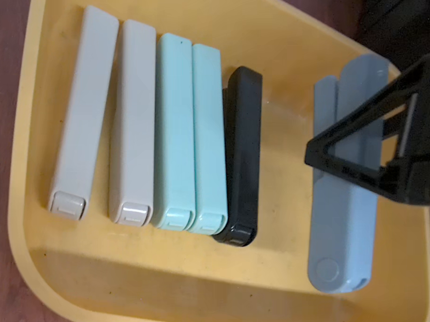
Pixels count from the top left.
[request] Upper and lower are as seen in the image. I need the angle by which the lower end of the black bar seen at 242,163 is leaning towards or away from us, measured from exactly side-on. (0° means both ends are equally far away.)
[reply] towards by 30 degrees
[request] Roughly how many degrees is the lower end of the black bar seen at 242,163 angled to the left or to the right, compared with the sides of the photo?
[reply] 0 degrees
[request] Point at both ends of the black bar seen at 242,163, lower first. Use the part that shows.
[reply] 243,246 and 242,66
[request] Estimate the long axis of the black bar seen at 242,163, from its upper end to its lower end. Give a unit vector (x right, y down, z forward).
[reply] x=0.04, y=0.87, z=-0.48
